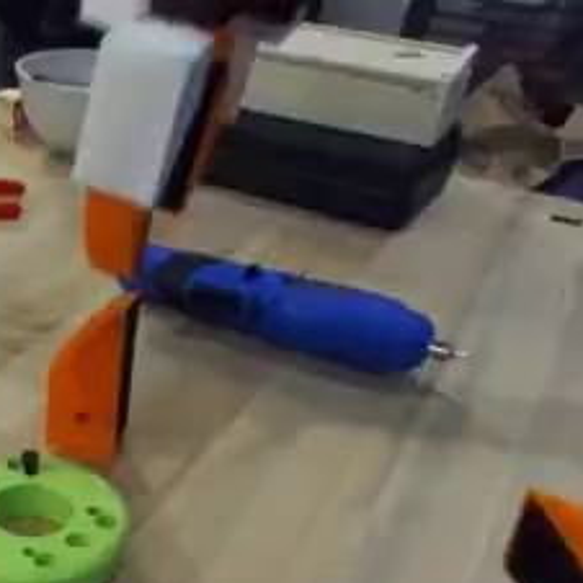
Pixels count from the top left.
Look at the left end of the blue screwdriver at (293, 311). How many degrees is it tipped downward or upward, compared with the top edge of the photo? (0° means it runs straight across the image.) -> 16° upward
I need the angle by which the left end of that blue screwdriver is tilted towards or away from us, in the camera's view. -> 15° away from us
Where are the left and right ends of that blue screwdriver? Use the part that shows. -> (132, 265) and (463, 360)
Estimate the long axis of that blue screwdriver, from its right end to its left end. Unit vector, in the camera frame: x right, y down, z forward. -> (-0.92, -0.28, 0.26)
